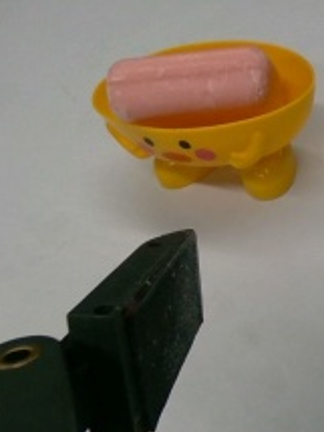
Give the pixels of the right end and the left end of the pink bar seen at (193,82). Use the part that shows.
(271,70) and (108,95)
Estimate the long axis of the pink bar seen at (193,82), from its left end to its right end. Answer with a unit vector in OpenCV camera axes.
(0.90, -0.11, -0.43)
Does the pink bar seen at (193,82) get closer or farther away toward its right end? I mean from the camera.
closer
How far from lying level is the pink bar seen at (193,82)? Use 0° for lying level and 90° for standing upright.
2 degrees
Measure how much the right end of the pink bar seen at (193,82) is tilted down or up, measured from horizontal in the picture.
up by 9 degrees
